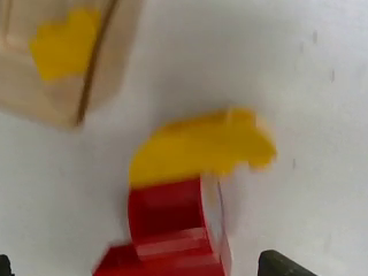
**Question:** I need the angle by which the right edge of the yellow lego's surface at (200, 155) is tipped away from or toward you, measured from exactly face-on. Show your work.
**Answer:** Normal (right, down, forward): [-0.16, 0.20, -0.97]
Result: toward by 7°

